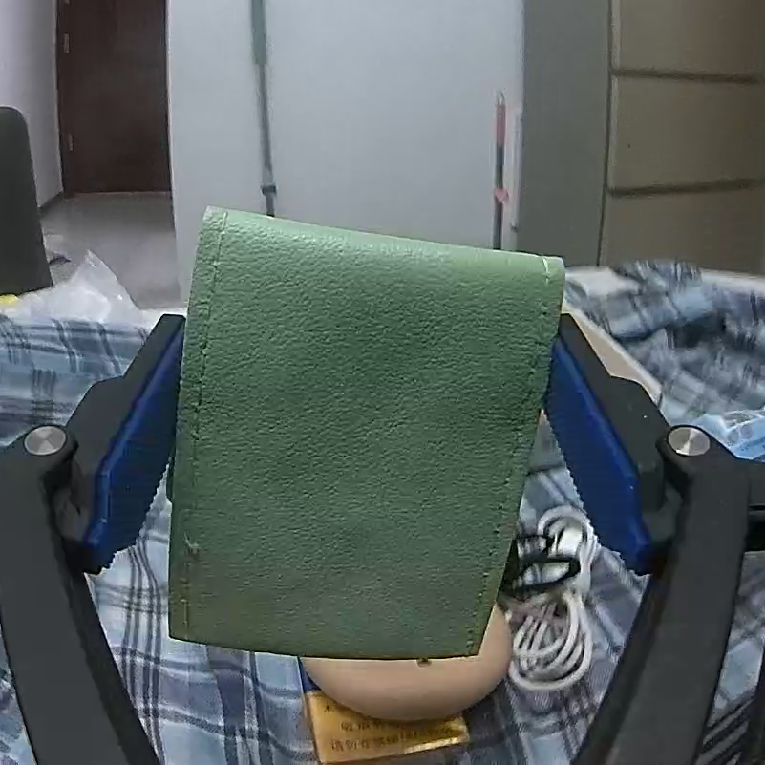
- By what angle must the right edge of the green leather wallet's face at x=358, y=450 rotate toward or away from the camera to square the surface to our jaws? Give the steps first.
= Normal (right, down, forward): [0.14, 0.22, -0.97]
Line between the fingertips: [1.00, 0.00, 0.04]
Result: Turn it 6° toward the camera
